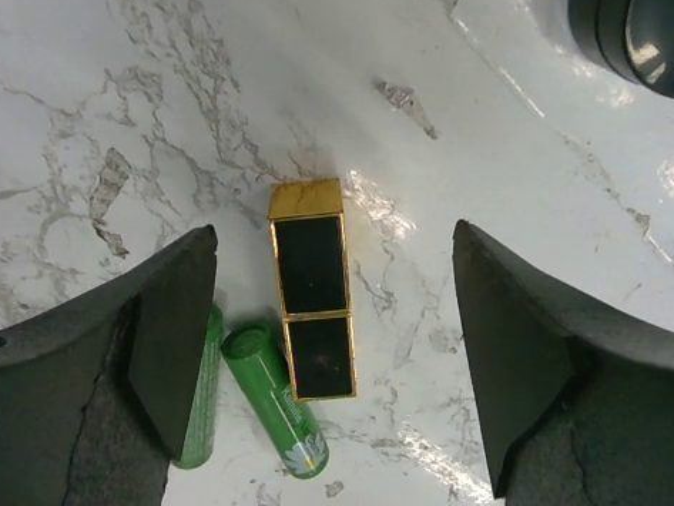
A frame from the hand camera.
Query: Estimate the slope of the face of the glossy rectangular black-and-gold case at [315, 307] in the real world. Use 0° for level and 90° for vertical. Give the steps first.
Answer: Normal (right, down, forward): x=0.03, y=0.52, z=-0.86
Up: x=0.05, y=0.54, z=-0.84
Result: 2°.
